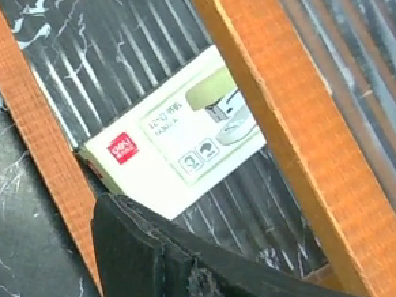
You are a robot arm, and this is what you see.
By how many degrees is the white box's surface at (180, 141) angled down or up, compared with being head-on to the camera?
Up by 6 degrees
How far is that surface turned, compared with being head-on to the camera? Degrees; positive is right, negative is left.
17
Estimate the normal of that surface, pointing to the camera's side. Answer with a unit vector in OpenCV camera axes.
[0.31, -0.09, -0.94]
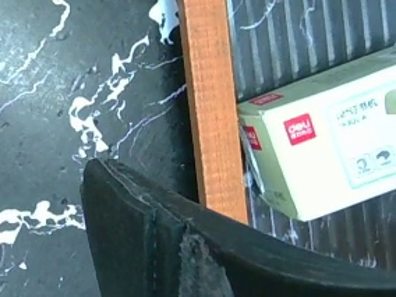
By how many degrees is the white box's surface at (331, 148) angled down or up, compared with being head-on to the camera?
Down by 8 degrees
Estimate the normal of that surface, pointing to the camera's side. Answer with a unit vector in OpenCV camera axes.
[0.38, 0.12, -0.92]
